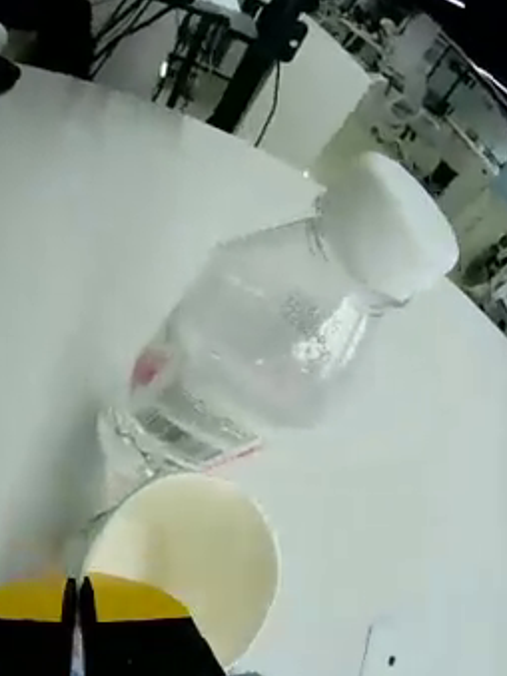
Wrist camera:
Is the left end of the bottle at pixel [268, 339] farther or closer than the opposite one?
farther
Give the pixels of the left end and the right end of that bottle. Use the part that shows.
[94, 477] and [426, 191]
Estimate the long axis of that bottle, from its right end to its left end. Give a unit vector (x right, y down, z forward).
[-0.63, 0.54, 0.55]
